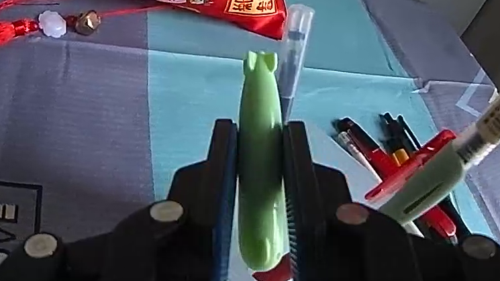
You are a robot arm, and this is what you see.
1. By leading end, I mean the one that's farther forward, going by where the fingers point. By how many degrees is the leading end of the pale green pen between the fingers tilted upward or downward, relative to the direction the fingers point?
46° upward
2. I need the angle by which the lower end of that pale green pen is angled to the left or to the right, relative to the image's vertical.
0°
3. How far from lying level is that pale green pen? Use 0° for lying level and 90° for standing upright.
22°
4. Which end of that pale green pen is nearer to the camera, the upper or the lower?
the lower end
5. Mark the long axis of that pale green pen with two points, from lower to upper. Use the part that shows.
<261, 272> and <260, 51>
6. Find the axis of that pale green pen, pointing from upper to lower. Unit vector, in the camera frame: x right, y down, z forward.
(-0.01, 0.97, -0.24)
